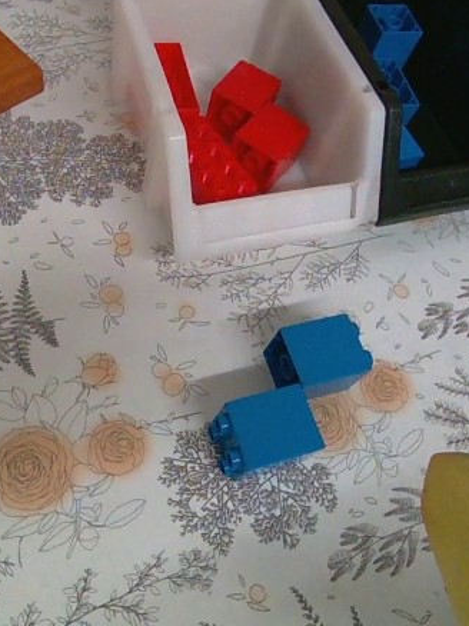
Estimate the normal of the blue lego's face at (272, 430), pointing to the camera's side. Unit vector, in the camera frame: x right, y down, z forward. x=0.22, y=-0.42, z=-0.88
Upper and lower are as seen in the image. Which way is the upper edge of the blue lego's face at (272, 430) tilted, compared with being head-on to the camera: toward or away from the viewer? away
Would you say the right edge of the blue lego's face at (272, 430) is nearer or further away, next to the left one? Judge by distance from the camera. further away
